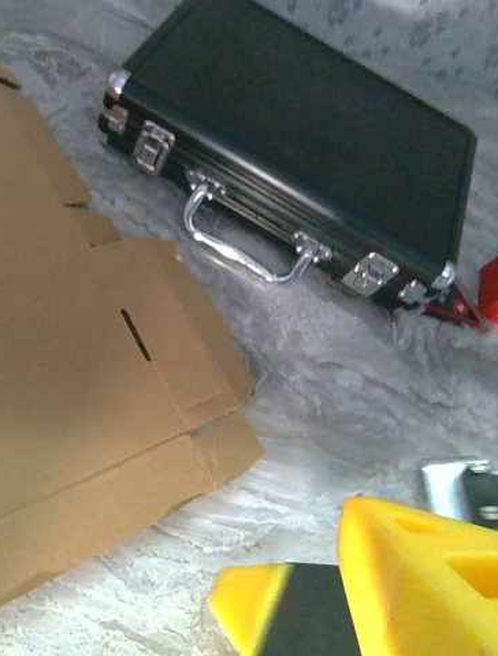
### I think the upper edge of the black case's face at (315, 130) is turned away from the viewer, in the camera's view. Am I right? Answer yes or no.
Yes

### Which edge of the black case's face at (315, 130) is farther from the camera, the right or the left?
Right

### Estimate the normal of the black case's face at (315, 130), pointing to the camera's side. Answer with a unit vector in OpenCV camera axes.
[0.42, -0.44, -0.79]

